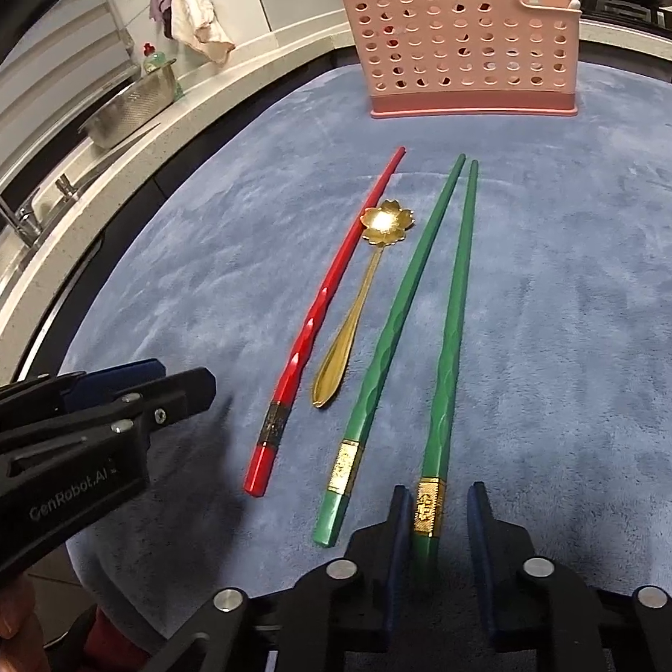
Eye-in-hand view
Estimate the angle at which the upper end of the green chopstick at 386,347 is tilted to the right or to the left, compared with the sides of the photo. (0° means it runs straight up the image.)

Right by 20 degrees.

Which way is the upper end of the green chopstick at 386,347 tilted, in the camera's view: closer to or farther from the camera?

Farther.

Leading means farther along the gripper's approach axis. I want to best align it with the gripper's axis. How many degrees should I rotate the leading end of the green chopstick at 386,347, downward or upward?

Turn it down by 52 degrees.

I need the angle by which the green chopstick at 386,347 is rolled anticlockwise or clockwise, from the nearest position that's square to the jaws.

Clockwise by 16 degrees.

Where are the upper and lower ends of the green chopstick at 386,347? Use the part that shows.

463,154 and 323,546

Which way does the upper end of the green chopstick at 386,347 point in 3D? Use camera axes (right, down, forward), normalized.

(0.35, -0.82, 0.46)

